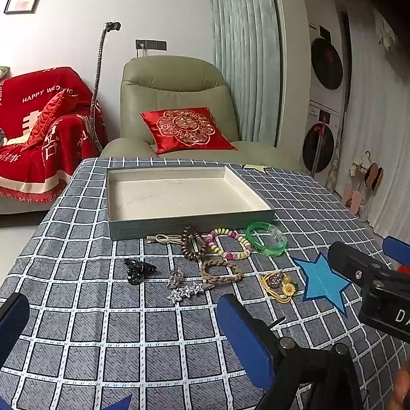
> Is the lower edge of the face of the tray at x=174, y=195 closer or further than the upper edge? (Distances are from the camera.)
Closer
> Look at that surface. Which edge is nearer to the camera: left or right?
The left edge
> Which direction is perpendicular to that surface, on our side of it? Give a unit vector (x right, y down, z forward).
x=0.16, y=-0.86, z=-0.48
